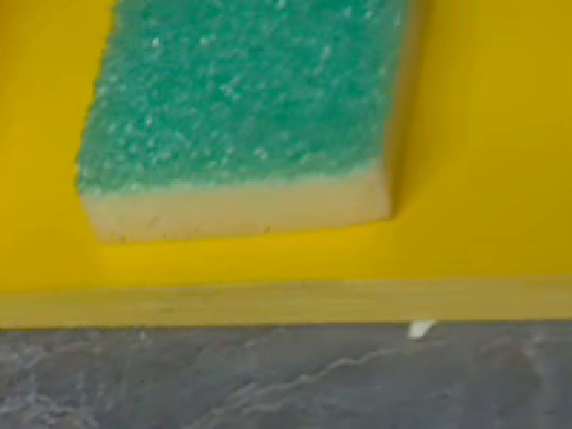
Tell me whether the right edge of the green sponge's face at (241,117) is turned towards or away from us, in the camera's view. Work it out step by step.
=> Normal (right, down, forward): x=-0.15, y=-0.67, z=-0.73
Result: towards us
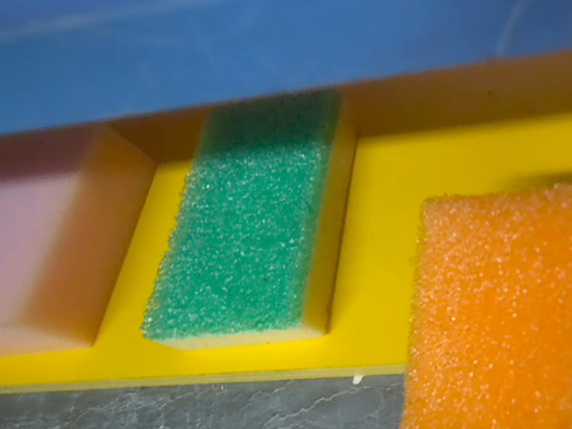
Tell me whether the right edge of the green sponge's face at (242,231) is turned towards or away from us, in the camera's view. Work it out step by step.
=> Normal (right, down, forward): x=-0.55, y=-0.52, z=-0.65
Result: towards us
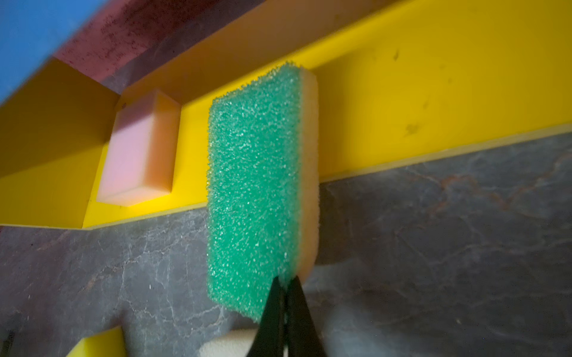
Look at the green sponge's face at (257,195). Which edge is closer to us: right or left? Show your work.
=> Normal (right, down, forward): x=-0.54, y=-0.11, z=-0.84
Result: the right edge
